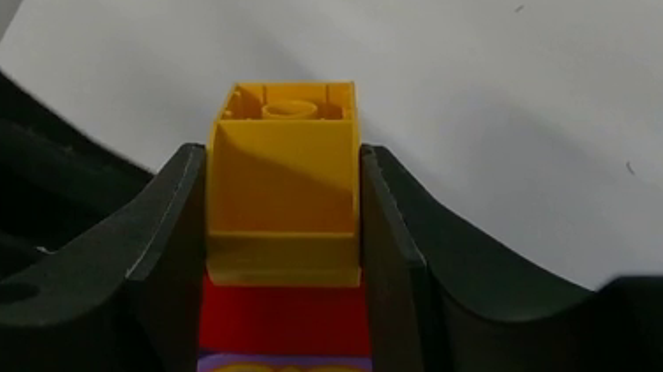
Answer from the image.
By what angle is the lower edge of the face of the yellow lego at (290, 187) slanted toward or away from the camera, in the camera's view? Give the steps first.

Normal (right, down, forward): (0.00, -0.16, -0.99)
Result: Toward by 9 deg

